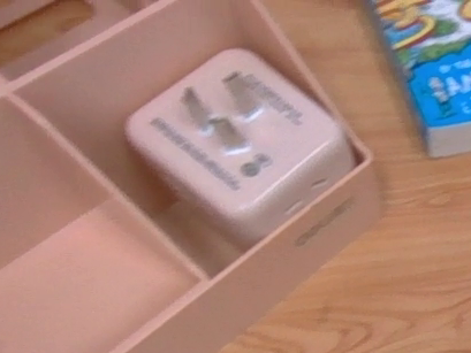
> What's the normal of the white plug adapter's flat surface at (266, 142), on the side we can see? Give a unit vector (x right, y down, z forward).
(-0.24, -0.47, -0.85)
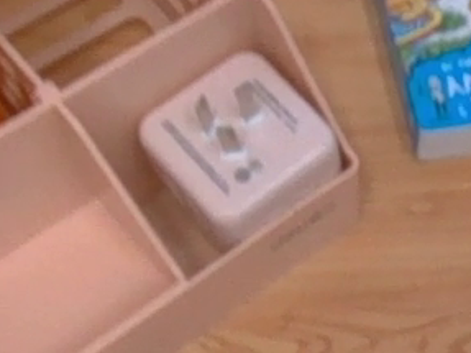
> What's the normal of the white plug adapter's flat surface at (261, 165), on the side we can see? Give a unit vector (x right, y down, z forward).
(-0.15, -0.46, -0.88)
